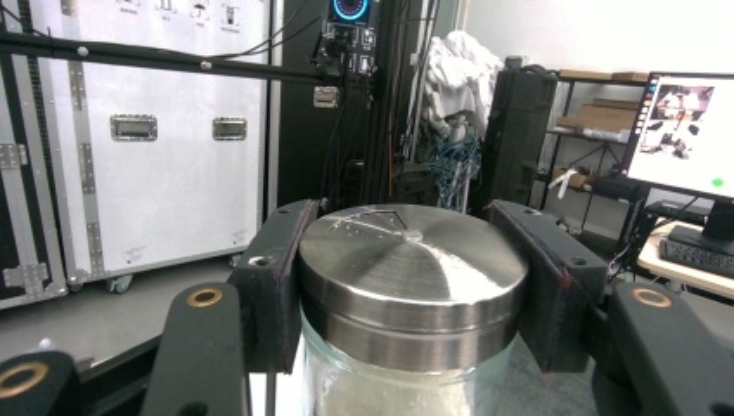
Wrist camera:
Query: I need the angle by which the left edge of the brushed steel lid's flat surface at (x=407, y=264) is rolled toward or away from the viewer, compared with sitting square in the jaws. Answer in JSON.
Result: {"direction": "toward", "degrees": 2}
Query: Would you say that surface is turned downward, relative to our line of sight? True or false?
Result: False
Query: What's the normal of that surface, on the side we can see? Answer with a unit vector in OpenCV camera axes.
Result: x=0.04, y=-0.92, z=-0.38
